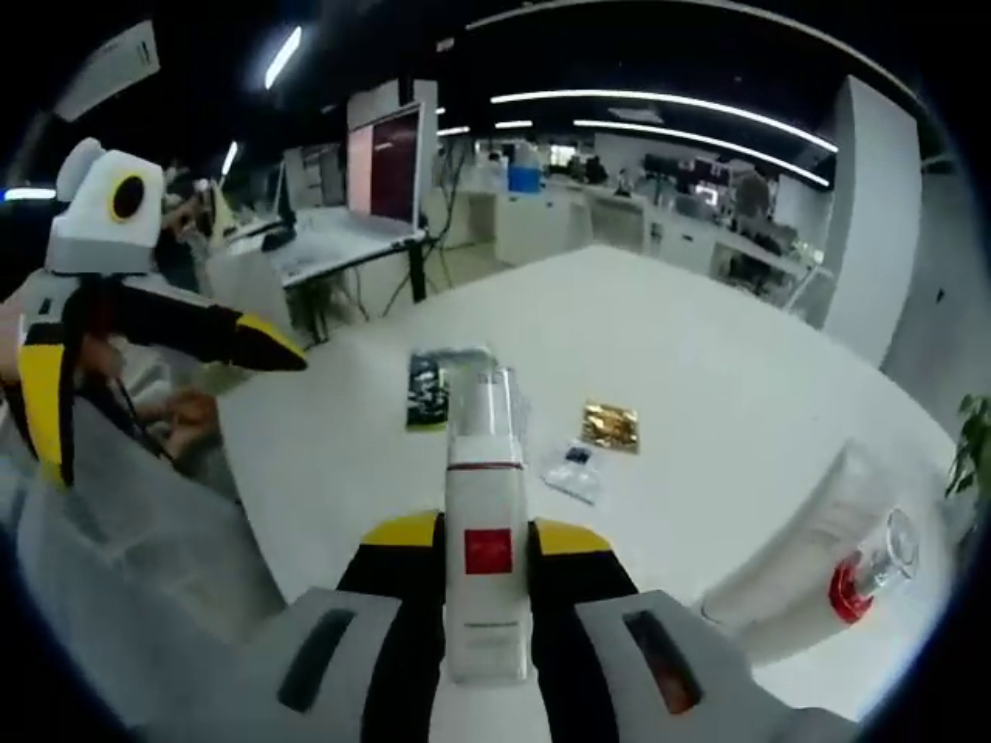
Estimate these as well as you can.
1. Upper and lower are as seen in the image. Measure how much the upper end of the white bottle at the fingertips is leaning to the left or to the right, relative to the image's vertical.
Left by 1°.
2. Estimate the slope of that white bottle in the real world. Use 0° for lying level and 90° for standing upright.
23°.
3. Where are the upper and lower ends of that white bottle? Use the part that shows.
x=485, y=367 and x=489, y=682
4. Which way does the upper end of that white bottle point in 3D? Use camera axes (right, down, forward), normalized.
x=-0.02, y=-0.85, z=0.52
